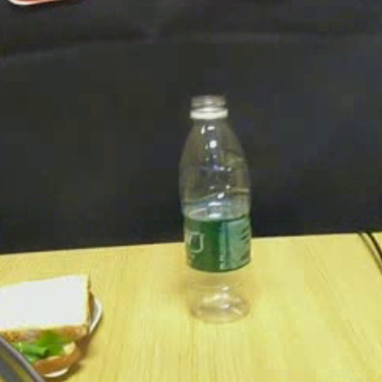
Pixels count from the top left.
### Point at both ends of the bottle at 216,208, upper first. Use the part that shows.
209,95 and 219,321

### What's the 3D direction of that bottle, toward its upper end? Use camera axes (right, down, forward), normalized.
[-0.05, -0.99, -0.16]

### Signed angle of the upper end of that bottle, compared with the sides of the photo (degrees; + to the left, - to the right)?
2

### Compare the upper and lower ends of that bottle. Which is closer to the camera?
Upper.

